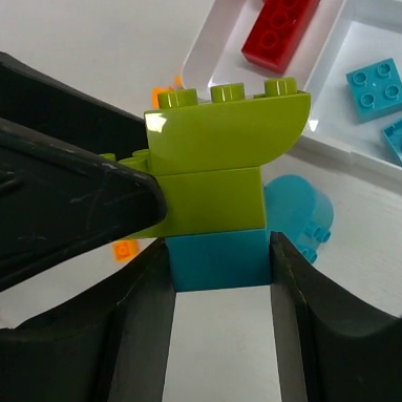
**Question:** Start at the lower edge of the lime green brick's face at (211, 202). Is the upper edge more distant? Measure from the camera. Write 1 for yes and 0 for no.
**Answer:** 0

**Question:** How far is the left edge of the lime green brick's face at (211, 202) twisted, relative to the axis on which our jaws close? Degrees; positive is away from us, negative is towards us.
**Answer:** 1

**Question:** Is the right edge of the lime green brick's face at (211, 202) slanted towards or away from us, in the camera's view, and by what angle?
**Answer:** towards by 5°

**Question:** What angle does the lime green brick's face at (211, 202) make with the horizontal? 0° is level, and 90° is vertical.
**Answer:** 30°

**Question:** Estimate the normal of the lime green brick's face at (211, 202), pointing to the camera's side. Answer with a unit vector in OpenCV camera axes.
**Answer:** x=-0.11, y=0.32, z=-0.94

